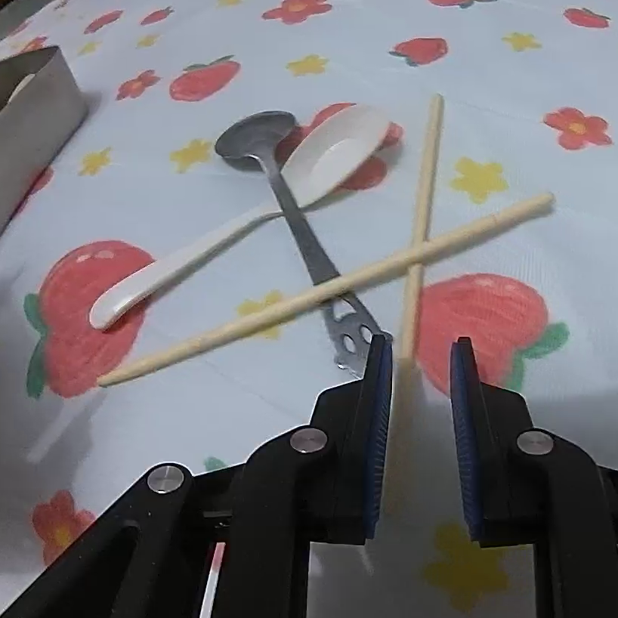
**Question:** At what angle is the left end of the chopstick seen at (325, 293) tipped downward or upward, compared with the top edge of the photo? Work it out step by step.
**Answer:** Ends: left (98, 384); right (554, 197)
Result: 22 degrees down

